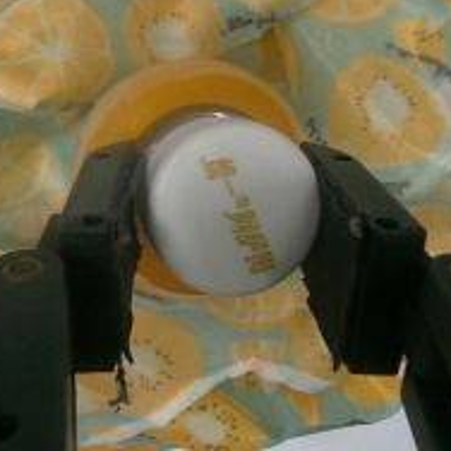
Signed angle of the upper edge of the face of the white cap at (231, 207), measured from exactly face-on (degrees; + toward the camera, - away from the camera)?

2

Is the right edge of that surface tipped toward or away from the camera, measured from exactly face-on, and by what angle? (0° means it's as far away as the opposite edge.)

Away by 12°

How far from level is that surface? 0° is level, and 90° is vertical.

8°

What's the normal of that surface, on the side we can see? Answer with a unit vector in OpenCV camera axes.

[0.19, 0.07, -0.98]

